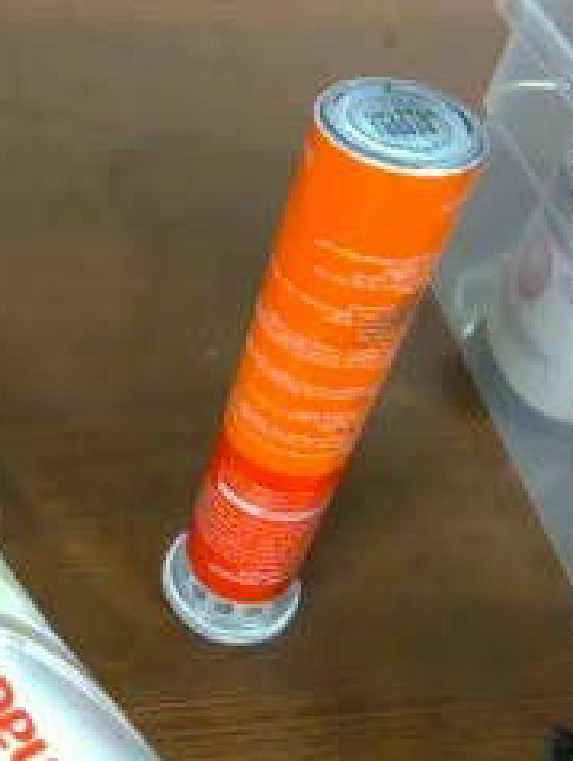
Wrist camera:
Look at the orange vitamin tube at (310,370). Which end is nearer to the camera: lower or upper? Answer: Upper
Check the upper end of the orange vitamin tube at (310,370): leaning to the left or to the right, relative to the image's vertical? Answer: Right
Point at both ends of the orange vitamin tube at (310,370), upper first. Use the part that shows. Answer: (420,85) and (206,636)
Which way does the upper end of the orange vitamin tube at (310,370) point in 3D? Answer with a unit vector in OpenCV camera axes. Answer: [0.24, -0.68, -0.69]
